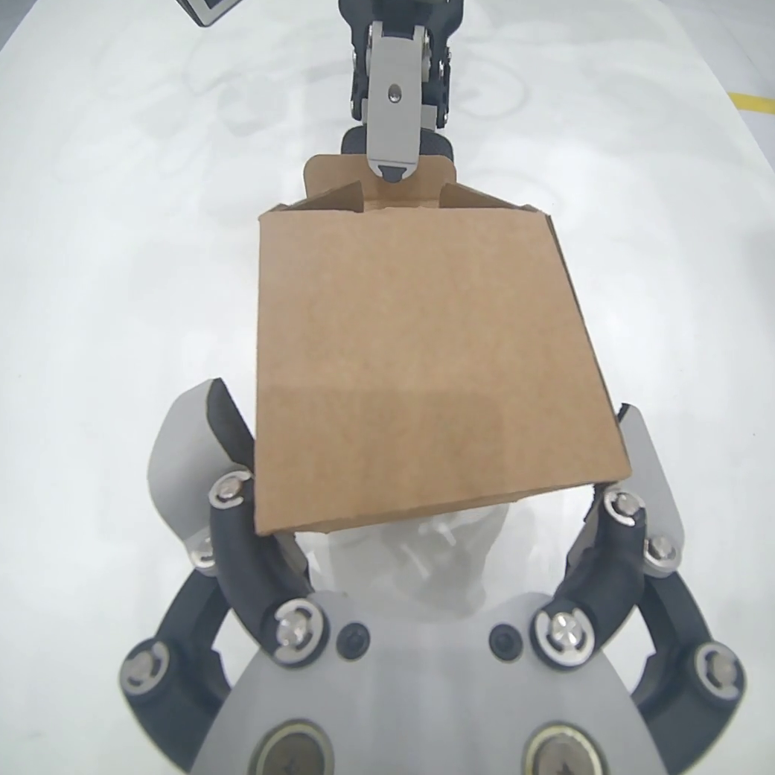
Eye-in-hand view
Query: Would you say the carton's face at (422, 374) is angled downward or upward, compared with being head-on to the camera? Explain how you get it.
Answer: Normal (right, down, forward): x=-0.03, y=-0.33, z=-0.94
Result: Upward.
